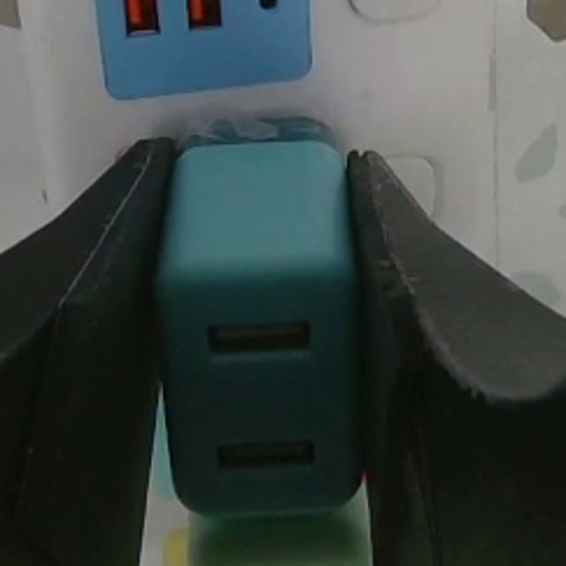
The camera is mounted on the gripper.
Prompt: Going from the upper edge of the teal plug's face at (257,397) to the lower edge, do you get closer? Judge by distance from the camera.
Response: No

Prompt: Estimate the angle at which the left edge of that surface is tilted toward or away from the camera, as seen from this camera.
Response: Toward by 4°

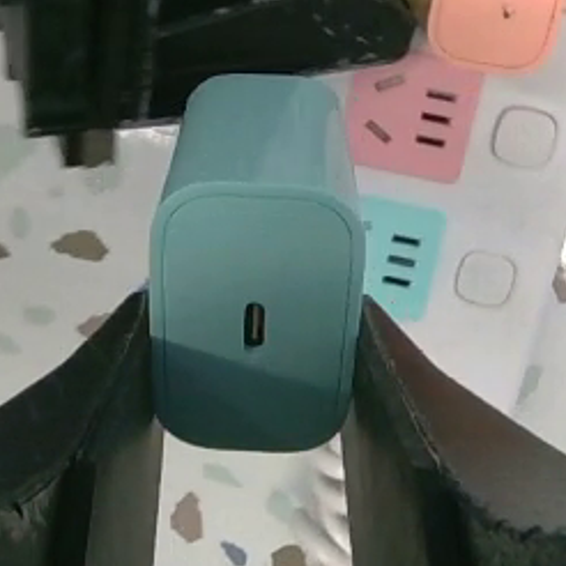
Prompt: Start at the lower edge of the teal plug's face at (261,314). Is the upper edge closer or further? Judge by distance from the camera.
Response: Closer

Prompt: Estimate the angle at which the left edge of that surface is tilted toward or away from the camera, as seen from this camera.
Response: Away by 4°

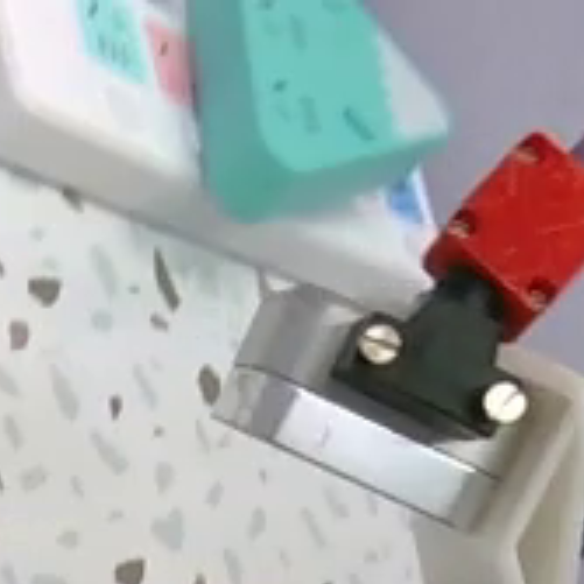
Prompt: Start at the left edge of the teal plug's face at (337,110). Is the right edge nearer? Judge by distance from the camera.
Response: No

